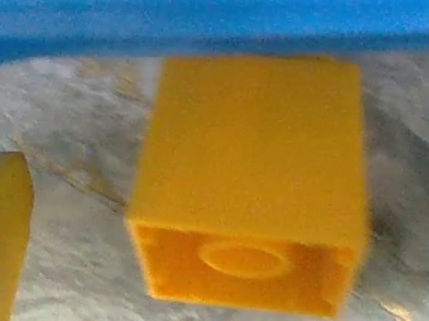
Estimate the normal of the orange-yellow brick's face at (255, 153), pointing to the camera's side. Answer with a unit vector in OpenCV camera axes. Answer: x=-0.01, y=-0.40, z=-0.92
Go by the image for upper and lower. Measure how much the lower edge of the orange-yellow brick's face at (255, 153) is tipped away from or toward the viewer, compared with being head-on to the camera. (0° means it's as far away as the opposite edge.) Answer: toward the viewer by 24°
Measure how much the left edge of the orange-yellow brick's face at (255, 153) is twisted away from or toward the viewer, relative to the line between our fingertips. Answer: toward the viewer by 1°
